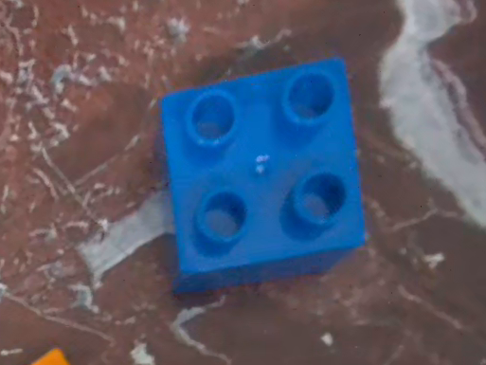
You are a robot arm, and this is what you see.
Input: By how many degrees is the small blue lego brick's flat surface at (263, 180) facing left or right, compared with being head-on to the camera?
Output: 0 degrees
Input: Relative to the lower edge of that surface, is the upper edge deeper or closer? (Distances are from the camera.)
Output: deeper
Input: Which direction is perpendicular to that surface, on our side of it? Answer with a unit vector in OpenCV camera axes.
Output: (-0.03, -0.29, -0.96)
